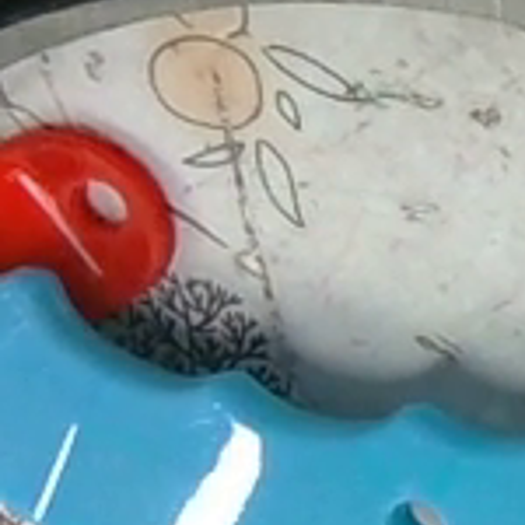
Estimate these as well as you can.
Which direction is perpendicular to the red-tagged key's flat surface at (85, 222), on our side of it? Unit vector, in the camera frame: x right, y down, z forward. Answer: [-0.44, 0.37, -0.82]
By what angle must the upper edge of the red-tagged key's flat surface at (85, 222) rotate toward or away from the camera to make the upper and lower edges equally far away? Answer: turn it away from the camera by 23°
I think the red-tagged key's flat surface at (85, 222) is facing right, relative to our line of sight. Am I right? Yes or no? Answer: no
